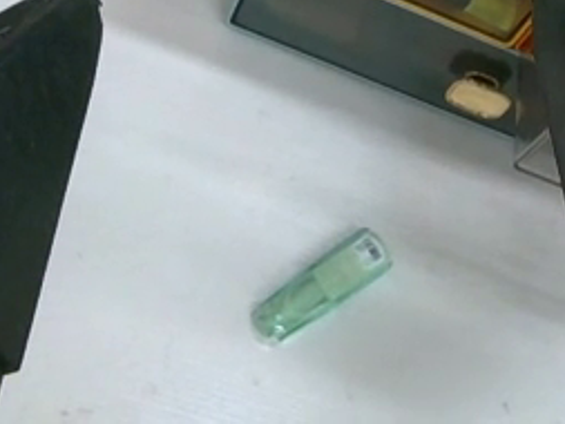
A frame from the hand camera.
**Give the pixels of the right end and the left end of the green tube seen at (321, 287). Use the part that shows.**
(382, 244) and (257, 332)

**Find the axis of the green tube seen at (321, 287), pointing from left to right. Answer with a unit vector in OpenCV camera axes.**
[0.78, -0.46, 0.42]

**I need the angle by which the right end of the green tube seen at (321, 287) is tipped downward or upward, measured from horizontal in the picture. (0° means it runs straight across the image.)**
35° up

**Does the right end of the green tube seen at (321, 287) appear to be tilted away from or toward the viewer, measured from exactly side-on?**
away

